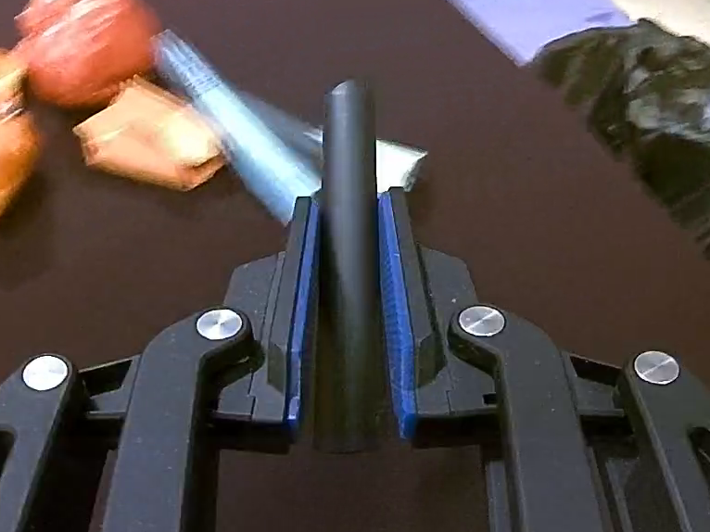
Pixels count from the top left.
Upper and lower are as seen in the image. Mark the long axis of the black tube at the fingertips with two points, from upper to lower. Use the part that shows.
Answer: (x=352, y=81) and (x=346, y=452)
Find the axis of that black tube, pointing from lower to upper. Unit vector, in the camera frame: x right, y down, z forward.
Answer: x=0.01, y=-0.95, z=0.31
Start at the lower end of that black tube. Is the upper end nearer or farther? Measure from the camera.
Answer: Farther.
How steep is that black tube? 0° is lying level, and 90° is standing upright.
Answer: 12°.
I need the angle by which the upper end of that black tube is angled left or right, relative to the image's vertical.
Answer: Right by 1°.
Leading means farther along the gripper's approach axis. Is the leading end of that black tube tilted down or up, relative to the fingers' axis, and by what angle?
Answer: Up by 38°.
